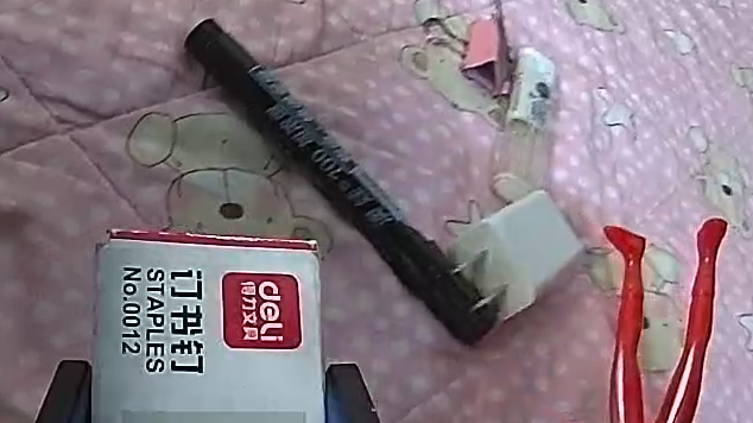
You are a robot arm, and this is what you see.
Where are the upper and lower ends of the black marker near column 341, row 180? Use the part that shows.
column 192, row 29 and column 484, row 336
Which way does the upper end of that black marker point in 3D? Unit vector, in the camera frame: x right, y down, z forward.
(-0.69, -0.72, -0.02)
